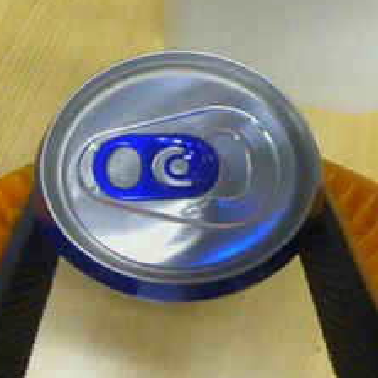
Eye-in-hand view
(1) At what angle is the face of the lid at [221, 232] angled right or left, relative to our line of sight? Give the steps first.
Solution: Normal (right, down, forward): [0.11, 0.04, -0.99]
Result: 10 degrees right
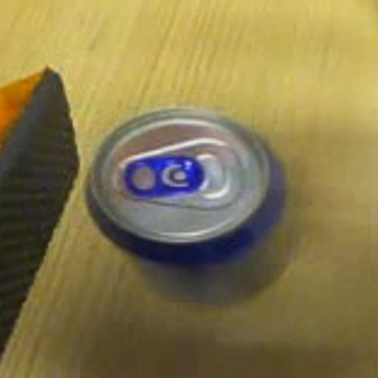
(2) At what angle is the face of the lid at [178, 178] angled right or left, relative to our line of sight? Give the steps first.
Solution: Normal (right, down, forward): [-0.10, -0.12, -0.99]
Result: 6 degrees left
